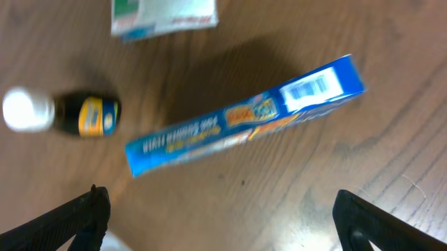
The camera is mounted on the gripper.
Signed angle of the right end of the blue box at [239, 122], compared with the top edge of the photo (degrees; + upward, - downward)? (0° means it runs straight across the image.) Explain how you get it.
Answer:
Ends: right [360, 79]; left [127, 162]
Result: 20
